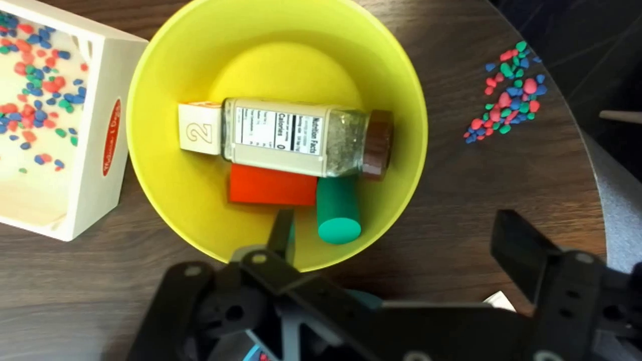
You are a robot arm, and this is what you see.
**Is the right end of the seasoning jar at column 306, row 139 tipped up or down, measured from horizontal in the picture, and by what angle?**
down by 6°

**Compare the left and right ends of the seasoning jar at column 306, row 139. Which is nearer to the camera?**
the right end

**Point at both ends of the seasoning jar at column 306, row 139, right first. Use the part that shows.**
column 390, row 148 and column 220, row 129

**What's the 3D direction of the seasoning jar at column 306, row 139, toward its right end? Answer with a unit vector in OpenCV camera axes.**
(0.97, 0.13, -0.22)

